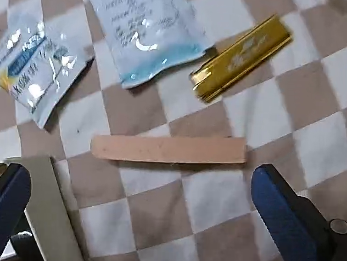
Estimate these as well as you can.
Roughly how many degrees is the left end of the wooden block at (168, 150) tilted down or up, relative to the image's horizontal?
up by 1°
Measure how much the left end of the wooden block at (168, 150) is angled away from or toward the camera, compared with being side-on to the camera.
away by 4°
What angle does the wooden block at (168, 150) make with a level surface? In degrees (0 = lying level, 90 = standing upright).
5°
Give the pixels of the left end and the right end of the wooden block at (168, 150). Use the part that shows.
(90, 147) and (245, 150)
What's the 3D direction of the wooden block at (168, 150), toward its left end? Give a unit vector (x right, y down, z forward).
[-1.00, -0.01, 0.05]
